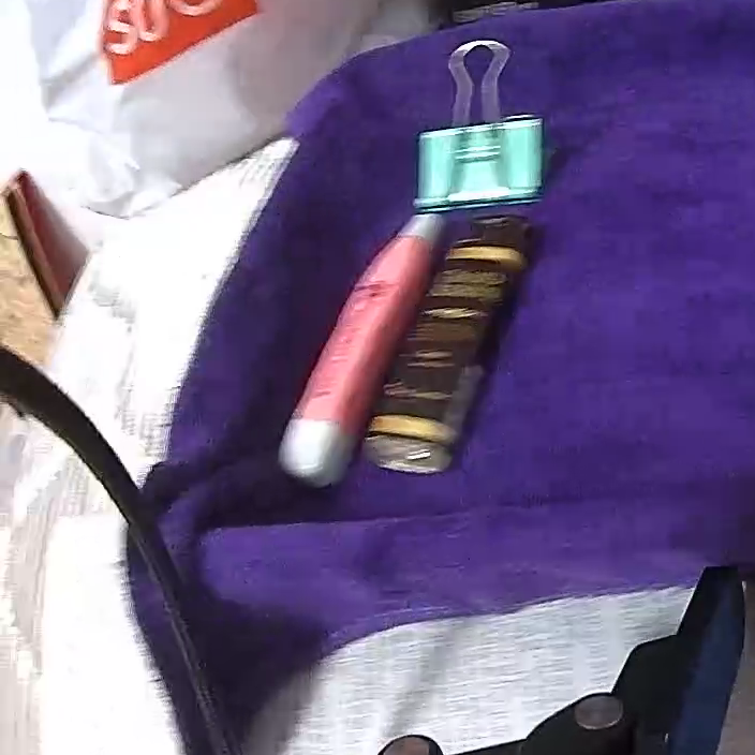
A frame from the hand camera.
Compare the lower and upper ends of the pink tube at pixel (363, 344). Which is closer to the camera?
The lower end.
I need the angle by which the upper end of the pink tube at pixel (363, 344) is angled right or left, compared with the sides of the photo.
26 degrees right.
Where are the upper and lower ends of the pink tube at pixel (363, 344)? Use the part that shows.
(435, 214) and (304, 481)
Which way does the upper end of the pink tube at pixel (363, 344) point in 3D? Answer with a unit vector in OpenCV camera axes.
(0.41, -0.82, 0.40)
